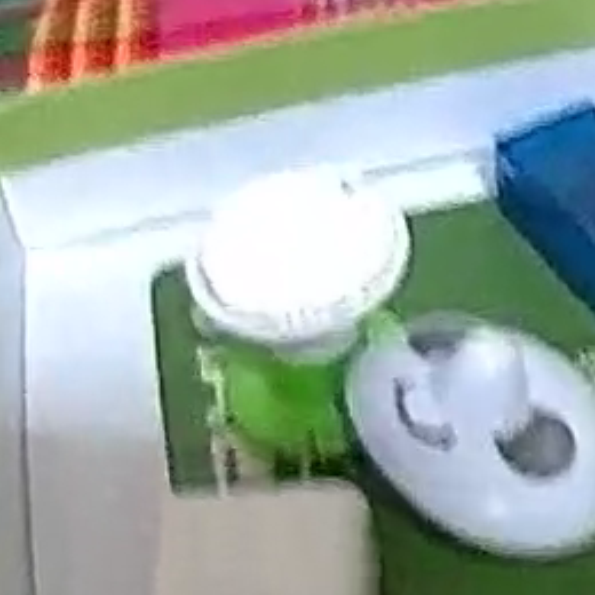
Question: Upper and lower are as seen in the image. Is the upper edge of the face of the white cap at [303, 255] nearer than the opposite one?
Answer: No.

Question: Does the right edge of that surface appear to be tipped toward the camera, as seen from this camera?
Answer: Yes.

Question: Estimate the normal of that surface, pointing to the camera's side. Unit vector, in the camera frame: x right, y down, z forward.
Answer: x=-0.15, y=-0.70, z=-0.70

